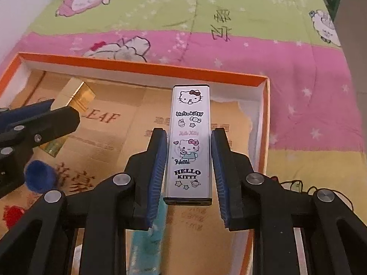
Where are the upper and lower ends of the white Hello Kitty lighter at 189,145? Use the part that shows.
193,84 and 185,205
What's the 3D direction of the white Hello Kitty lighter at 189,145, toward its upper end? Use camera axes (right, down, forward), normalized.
[0.07, -0.91, 0.42]
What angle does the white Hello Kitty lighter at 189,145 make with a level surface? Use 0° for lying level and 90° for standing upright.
1 degree.
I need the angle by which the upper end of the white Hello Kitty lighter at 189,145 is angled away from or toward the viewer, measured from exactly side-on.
25 degrees away.
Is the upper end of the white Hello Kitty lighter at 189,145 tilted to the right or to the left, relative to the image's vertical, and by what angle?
3 degrees right.
